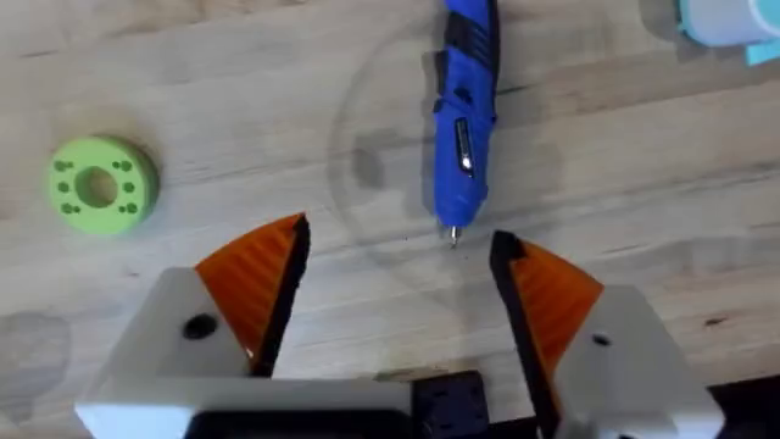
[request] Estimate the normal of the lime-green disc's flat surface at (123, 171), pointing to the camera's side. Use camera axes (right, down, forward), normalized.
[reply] x=0.00, y=0.24, z=-0.97
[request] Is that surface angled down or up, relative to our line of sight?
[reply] down
